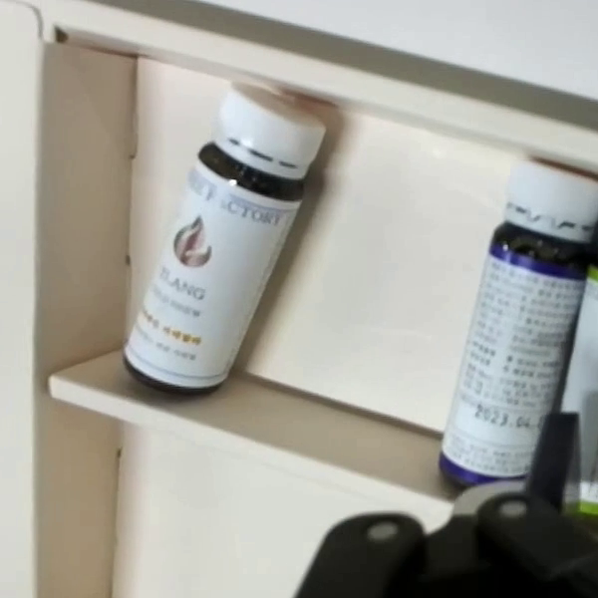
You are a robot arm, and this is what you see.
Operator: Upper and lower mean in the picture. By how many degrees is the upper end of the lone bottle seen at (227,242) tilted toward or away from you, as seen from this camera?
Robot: 17 deg toward.
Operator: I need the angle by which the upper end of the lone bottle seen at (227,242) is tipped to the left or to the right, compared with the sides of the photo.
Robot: 23 deg right.
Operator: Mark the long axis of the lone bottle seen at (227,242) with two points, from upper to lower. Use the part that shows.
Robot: (286,99) and (166,389)
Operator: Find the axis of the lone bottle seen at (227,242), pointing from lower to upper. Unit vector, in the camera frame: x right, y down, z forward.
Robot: x=0.37, y=-0.88, z=-0.31
